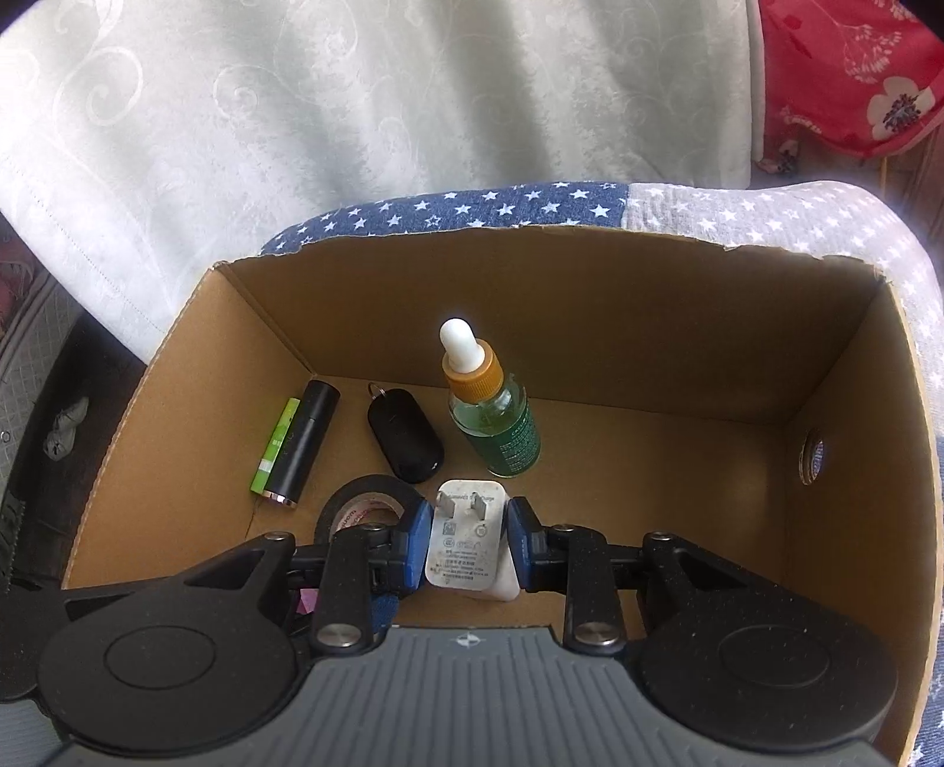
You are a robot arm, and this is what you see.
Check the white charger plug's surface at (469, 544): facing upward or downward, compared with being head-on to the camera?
upward
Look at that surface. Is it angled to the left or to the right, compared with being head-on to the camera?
to the left
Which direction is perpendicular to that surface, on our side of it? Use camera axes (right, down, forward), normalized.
x=-0.23, y=-0.55, z=-0.80
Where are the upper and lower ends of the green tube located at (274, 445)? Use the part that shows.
(295, 397) and (255, 494)
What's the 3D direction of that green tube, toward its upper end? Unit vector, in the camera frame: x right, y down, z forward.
x=0.28, y=-0.86, z=0.43
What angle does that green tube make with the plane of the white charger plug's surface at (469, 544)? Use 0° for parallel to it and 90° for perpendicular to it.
4°
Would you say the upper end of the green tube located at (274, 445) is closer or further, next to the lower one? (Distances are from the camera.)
further
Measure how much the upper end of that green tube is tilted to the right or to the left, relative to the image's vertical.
to the right by 23°
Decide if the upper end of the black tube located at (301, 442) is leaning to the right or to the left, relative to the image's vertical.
to the right
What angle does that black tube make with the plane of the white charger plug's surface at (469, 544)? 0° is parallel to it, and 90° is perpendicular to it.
4°
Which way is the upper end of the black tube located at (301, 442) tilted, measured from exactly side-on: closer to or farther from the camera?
farther from the camera
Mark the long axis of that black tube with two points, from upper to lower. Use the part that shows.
(326, 382) and (278, 502)
